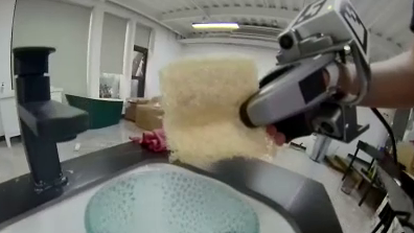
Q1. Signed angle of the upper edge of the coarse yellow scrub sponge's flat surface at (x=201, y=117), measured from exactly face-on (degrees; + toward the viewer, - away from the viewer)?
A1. 0

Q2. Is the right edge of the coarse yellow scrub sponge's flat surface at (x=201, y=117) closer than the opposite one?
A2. No

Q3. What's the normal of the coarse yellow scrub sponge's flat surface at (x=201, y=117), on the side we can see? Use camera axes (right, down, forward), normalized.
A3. (0.37, 0.00, -0.93)

